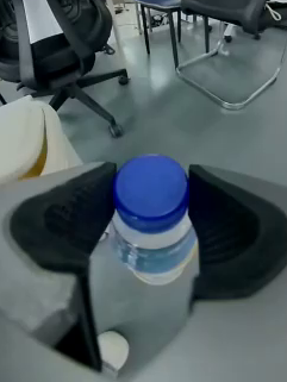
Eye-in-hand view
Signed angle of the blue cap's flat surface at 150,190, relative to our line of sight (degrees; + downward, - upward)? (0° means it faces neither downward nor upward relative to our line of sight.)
-15
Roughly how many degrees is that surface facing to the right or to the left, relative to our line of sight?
0 deg
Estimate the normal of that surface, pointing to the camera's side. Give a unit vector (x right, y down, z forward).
x=-0.03, y=-0.26, z=-0.97
